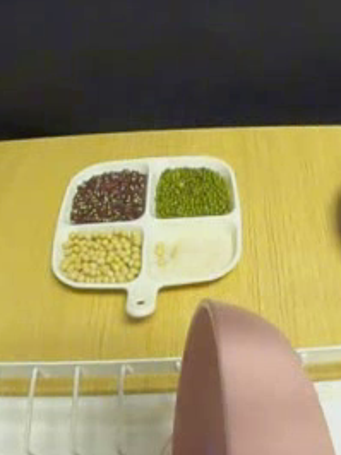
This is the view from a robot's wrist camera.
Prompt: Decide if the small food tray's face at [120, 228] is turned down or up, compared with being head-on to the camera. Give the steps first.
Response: Normal (right, down, forward): (-0.09, -0.66, -0.74)
Result: up

